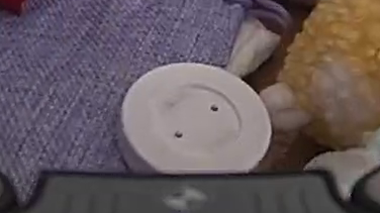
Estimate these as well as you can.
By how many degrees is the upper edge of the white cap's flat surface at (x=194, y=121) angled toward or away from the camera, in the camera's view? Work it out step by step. Normal (right, down, forward): x=0.17, y=-0.57, z=-0.81
Result: away from the camera by 34 degrees
